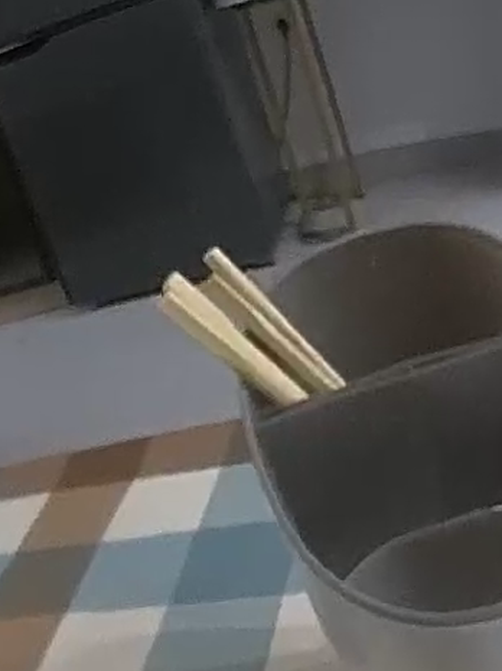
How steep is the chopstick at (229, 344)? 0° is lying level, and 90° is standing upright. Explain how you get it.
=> Ends: left (161, 283); right (297, 405)
Axis, right to left (right, down, forward): [-0.71, -0.65, -0.28]
Up: [-0.29, -0.88, -0.38]
Result: 62 degrees.
